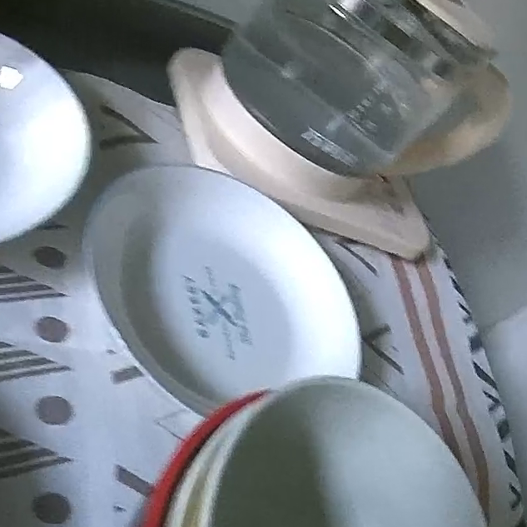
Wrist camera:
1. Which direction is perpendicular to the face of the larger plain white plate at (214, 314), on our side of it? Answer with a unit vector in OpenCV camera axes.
(0.56, -0.54, -0.63)
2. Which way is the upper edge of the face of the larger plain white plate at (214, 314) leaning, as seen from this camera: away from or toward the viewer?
Away
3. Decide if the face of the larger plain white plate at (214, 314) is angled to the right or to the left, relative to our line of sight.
Right
